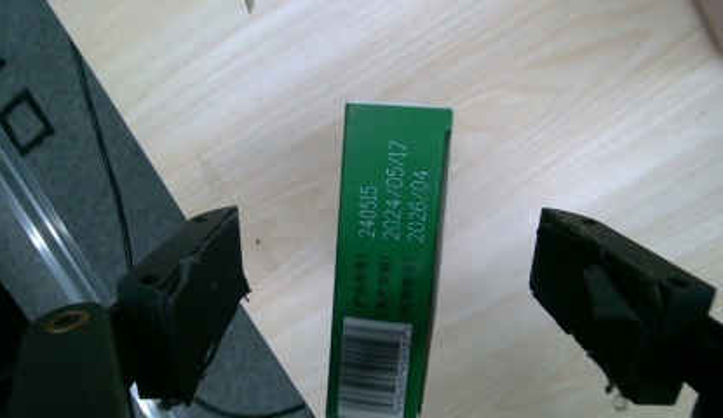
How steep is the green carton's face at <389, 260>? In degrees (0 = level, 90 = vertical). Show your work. Normal (right, down, forward): (-0.08, 0.14, -0.99)
Up: (-0.04, 0.14, -0.99)
Result: 2°
